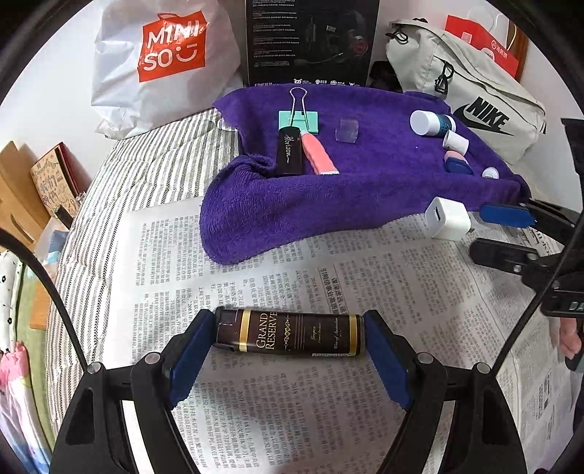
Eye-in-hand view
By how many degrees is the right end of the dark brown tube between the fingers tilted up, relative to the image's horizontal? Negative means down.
-4

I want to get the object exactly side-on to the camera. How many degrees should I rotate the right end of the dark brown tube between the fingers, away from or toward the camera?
0 deg

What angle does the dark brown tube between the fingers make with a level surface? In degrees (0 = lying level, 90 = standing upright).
0 deg

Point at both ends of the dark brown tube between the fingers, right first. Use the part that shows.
364,336 and 214,325

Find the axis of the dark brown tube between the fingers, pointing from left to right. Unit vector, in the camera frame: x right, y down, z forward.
x=1.00, y=0.07, z=-0.02

